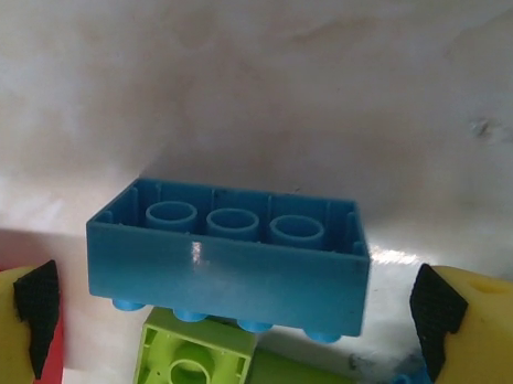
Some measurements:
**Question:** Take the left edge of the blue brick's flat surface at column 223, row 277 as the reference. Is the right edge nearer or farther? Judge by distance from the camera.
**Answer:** nearer

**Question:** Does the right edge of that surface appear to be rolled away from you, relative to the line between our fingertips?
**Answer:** no

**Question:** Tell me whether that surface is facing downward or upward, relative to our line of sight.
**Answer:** down

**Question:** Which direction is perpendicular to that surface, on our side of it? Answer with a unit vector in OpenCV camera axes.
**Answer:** x=-0.12, y=0.34, z=-0.93

